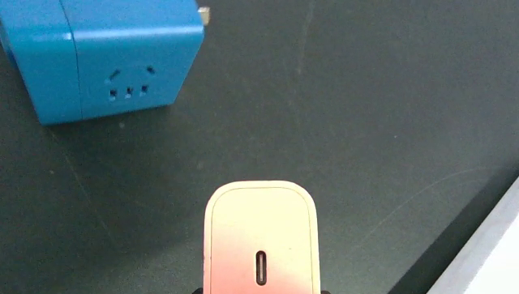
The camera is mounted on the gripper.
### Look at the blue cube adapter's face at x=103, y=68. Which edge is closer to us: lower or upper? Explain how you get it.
Normal (right, down, forward): (0.37, 0.91, -0.19)
Result: Upper

